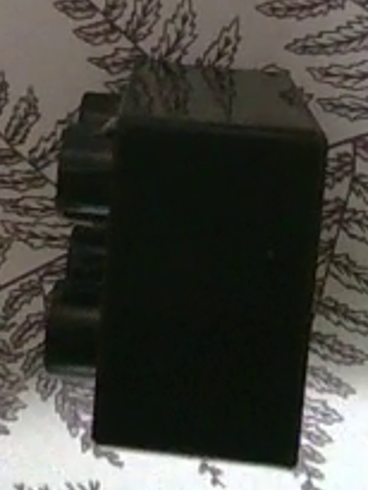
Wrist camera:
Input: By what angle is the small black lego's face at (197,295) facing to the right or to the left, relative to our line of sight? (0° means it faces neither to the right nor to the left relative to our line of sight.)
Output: Right by 1°.
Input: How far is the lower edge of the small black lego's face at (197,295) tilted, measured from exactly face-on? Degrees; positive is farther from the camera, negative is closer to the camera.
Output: 23
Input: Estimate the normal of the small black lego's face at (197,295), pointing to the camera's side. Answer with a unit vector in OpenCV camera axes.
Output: x=0.00, y=0.35, z=-0.94
